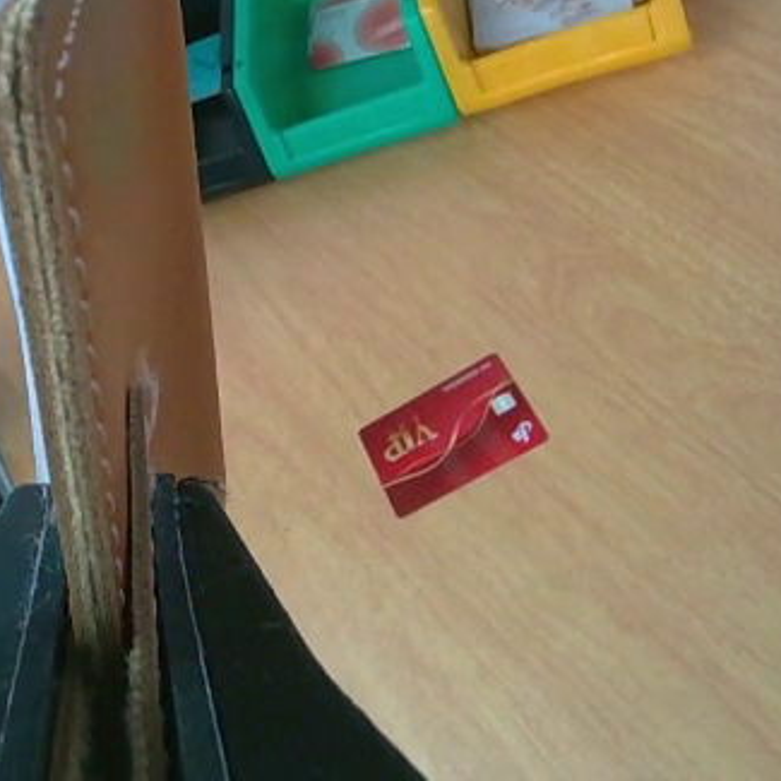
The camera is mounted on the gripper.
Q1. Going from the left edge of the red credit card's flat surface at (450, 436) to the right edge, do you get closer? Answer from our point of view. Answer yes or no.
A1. yes

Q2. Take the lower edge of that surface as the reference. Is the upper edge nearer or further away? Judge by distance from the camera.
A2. further away

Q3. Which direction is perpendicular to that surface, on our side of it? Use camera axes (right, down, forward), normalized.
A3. [-0.38, -0.33, -0.87]

